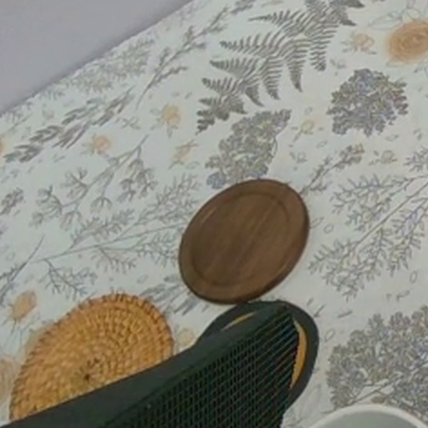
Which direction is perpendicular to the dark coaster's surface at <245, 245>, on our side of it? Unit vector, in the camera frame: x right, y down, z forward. (-0.50, -0.51, -0.70)
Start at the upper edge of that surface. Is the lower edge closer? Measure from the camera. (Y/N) Y
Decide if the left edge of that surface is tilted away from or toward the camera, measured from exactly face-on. away
